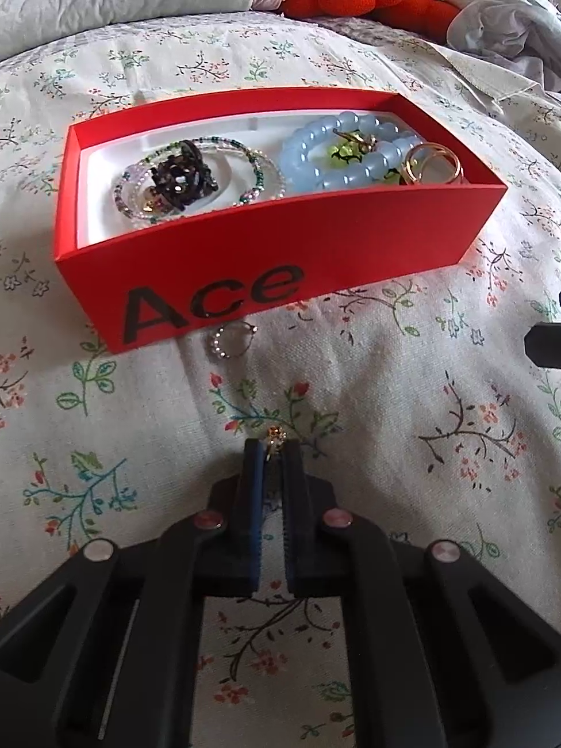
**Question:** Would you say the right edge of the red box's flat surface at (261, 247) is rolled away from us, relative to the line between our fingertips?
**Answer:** Yes

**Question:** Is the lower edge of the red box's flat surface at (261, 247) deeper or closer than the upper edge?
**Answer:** Deeper

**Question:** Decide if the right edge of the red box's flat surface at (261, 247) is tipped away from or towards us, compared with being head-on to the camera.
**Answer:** Away from us

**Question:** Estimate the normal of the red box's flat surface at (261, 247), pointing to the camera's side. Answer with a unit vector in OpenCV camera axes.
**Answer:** (0.36, 0.87, -0.34)

